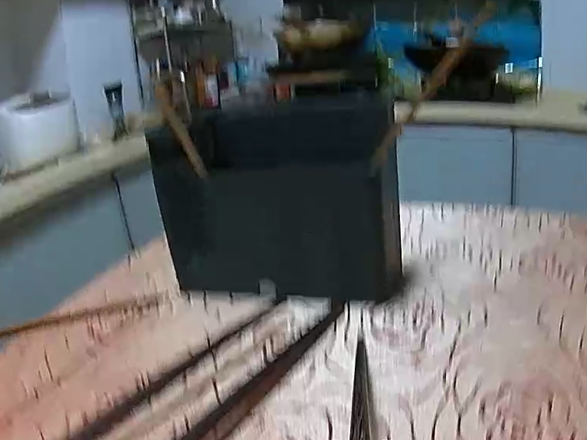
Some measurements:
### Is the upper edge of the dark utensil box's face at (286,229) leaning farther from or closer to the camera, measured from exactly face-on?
closer

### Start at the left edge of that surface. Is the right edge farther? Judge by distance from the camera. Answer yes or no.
no

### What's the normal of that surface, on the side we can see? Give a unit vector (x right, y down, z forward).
[-0.40, 0.34, -0.85]

